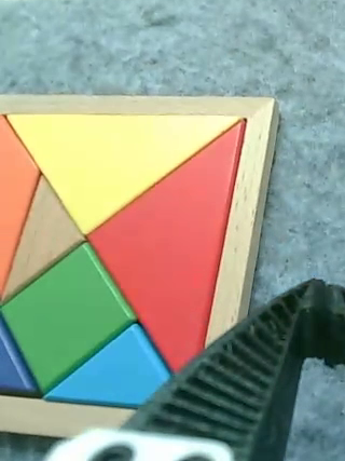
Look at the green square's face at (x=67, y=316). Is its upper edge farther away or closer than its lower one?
farther away
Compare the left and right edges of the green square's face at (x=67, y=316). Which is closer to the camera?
the right edge
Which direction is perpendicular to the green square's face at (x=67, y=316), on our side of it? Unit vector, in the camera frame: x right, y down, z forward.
x=-0.44, y=-0.32, z=-0.84
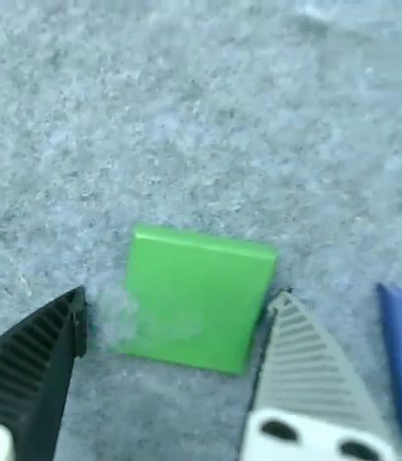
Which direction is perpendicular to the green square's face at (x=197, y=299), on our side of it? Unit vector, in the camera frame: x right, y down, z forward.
x=0.02, y=0.28, z=-0.96
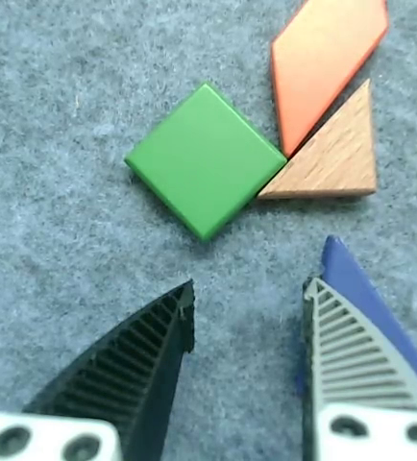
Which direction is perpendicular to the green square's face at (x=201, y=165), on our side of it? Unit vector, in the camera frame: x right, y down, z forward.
x=-0.05, y=-0.10, z=-0.99
